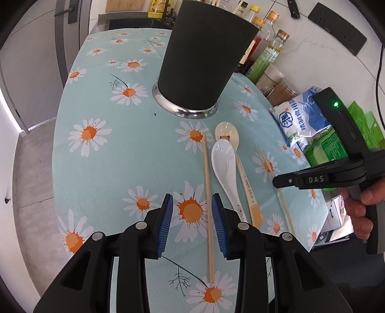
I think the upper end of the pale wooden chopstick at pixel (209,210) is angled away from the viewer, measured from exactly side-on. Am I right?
Yes
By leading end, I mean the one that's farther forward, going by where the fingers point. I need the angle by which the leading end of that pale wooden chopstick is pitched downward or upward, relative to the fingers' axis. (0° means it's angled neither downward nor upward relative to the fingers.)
46 degrees up
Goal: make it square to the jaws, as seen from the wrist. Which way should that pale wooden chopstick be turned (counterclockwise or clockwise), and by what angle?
Turn it 2 degrees CW
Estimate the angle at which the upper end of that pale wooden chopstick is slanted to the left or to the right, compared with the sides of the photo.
3 degrees left
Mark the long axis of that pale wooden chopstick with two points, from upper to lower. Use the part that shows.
(204,134) and (211,283)
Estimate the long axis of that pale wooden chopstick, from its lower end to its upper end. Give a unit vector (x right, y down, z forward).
x=-0.02, y=-0.86, z=0.51
